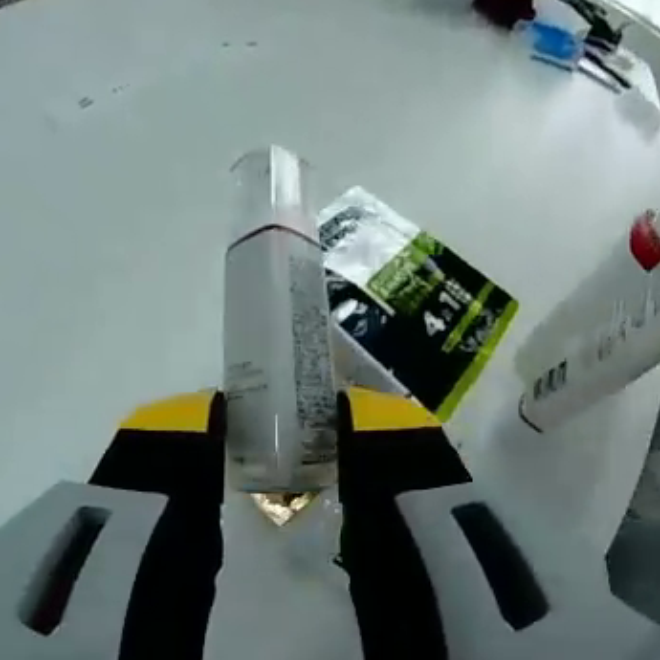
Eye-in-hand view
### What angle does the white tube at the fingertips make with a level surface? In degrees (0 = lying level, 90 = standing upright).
6°

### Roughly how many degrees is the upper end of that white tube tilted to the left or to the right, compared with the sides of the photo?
to the left by 1°

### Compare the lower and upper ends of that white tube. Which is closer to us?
the lower end

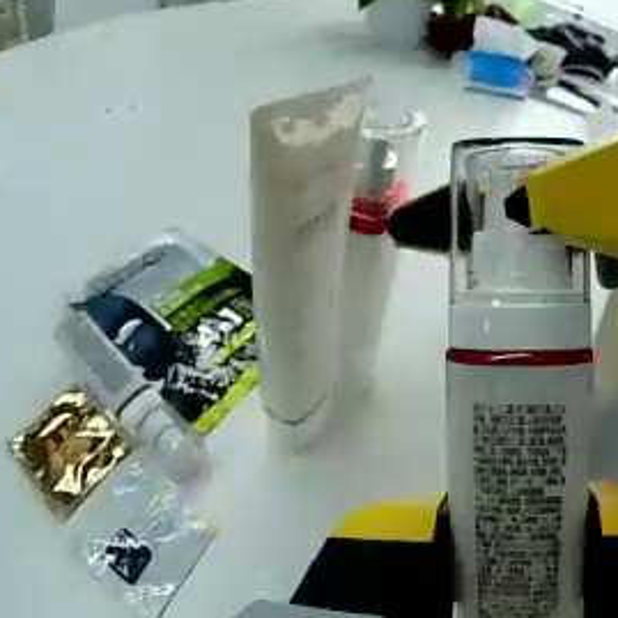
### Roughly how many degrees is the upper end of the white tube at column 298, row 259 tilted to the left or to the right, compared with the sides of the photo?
to the right by 2°

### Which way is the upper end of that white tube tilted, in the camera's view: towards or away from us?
towards us

